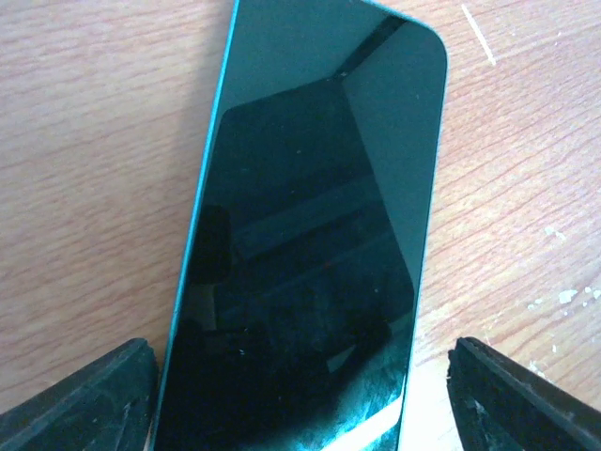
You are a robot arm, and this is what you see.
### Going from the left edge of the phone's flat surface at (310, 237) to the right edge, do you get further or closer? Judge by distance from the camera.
further

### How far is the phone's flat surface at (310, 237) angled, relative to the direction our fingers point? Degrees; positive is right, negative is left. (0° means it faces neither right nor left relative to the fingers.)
20

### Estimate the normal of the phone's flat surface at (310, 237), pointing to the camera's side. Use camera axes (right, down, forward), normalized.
[0.31, -0.05, -0.95]

